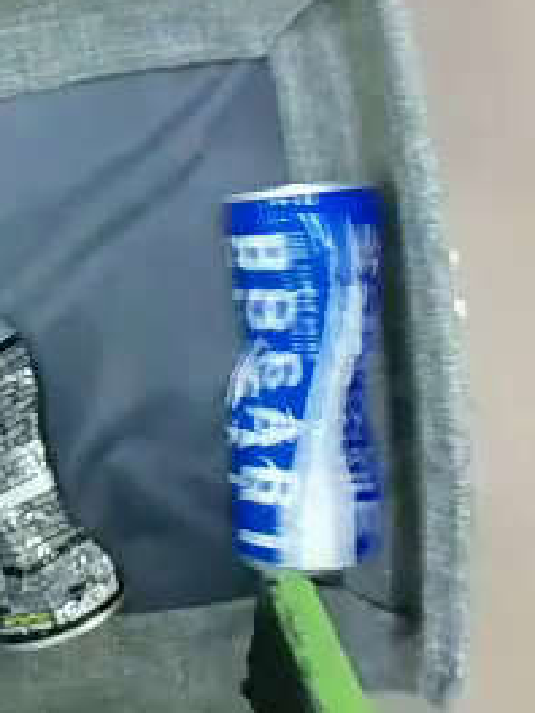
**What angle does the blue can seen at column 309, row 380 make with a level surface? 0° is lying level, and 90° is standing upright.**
5 degrees.

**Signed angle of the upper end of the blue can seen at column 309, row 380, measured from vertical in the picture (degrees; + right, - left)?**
1

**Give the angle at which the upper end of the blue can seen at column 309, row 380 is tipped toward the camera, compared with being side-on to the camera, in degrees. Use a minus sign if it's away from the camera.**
15

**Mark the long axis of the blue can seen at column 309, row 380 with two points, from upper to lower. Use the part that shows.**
column 307, row 184 and column 302, row 576

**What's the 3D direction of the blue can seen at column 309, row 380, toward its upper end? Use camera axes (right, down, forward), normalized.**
(0.00, -0.97, -0.22)

